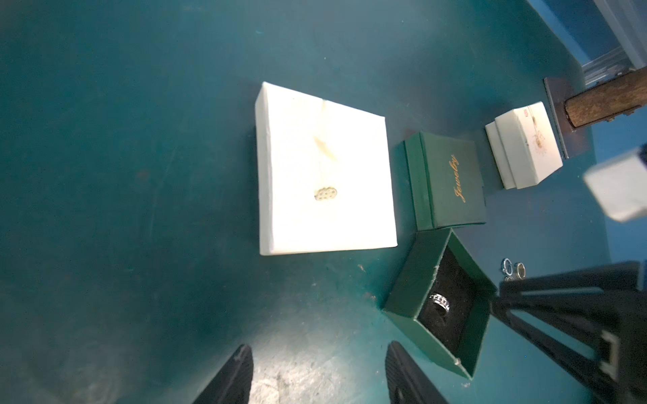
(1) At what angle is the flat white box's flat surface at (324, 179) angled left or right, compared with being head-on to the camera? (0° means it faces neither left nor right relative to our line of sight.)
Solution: 29° right
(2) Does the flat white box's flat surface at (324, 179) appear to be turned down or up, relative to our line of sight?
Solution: Up
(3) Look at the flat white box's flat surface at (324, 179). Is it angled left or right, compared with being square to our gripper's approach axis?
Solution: Right
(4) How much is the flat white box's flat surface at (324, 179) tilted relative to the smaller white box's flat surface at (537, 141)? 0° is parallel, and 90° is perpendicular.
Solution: 1°
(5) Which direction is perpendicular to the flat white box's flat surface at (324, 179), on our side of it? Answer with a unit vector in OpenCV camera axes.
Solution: x=0.47, y=-0.16, z=-0.87
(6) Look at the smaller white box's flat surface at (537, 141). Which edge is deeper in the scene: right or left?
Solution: Right
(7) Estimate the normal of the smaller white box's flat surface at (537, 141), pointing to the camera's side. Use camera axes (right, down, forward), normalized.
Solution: x=0.45, y=-0.16, z=-0.88
